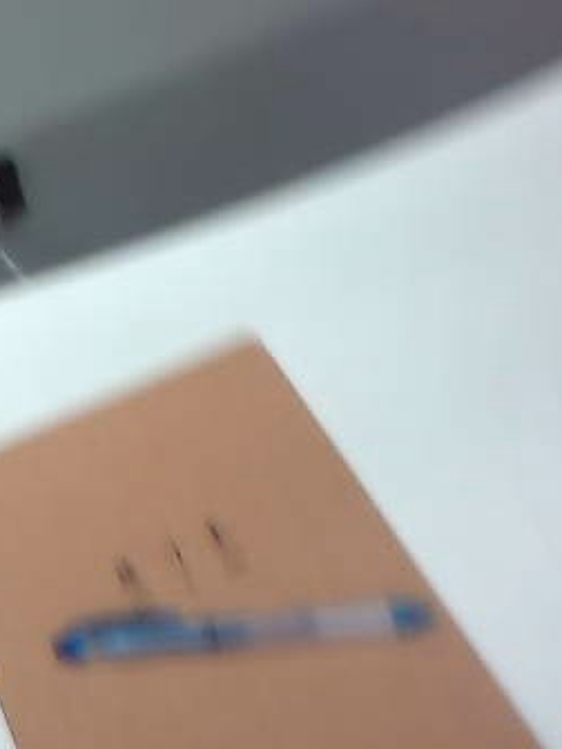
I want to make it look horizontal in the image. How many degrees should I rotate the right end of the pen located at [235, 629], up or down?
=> turn it 4° down
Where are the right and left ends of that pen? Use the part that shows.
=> [431, 614] and [53, 642]
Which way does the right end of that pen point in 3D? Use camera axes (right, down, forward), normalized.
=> x=0.98, y=-0.14, z=0.15
